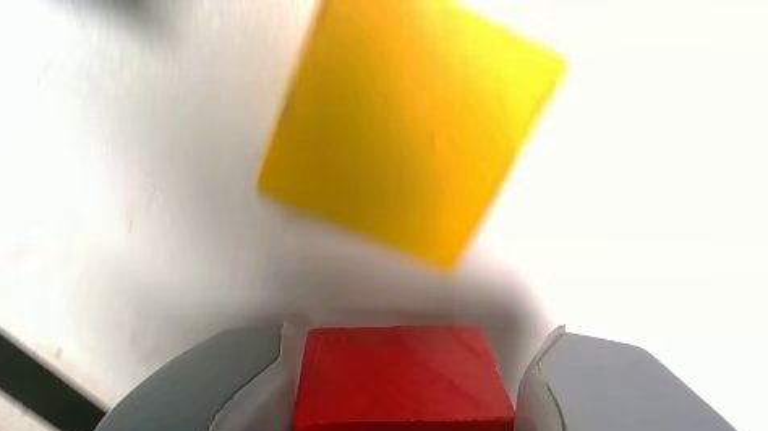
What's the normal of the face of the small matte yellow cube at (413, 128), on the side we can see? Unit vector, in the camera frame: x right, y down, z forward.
x=0.08, y=0.29, z=-0.95
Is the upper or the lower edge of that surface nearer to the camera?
Upper.
